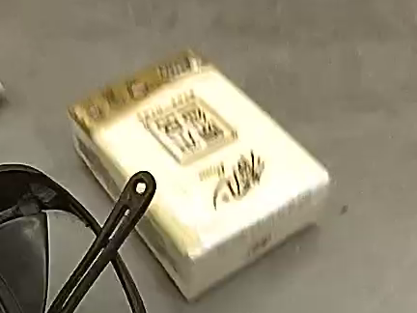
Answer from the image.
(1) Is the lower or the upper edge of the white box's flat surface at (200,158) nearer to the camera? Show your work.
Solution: Normal (right, down, forward): (0.01, -0.67, -0.74)
Result: the lower edge
